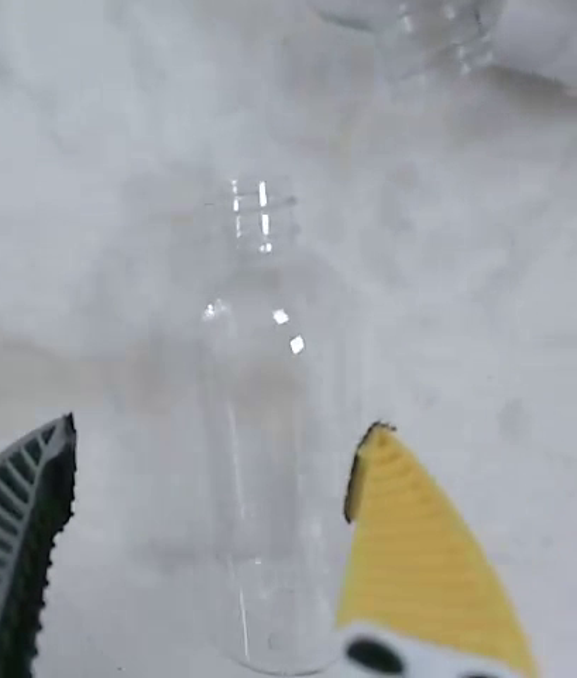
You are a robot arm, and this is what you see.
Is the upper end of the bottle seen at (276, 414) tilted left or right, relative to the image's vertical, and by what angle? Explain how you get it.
Ends: upper (274, 178); lower (279, 674)
Result: 1° left
